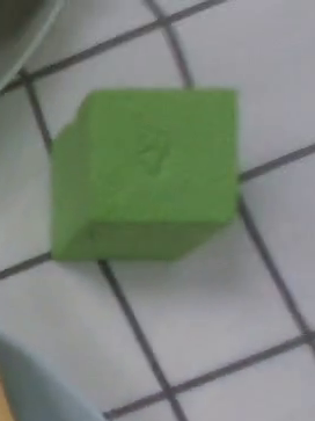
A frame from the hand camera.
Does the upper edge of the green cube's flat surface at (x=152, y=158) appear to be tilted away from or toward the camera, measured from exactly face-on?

Away

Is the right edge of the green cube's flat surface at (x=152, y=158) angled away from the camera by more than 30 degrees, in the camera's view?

No

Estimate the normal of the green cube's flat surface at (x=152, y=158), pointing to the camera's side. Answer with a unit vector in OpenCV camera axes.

[0.33, -0.25, -0.91]

